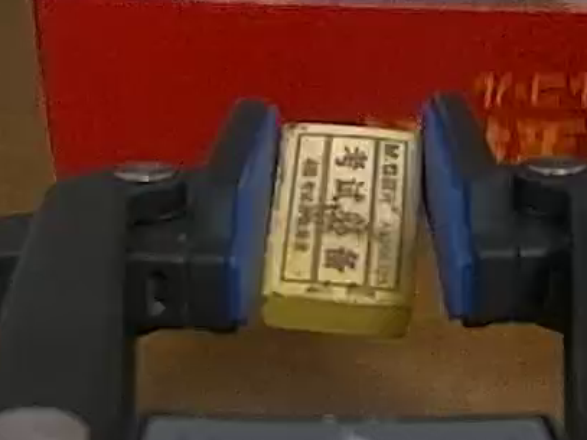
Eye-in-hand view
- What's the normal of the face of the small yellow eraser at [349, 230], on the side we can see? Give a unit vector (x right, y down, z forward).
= (-0.03, -0.52, -0.85)
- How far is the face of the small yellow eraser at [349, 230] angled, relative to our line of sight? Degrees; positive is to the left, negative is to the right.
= 0
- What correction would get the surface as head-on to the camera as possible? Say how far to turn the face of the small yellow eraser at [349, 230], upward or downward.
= turn it down by 31°
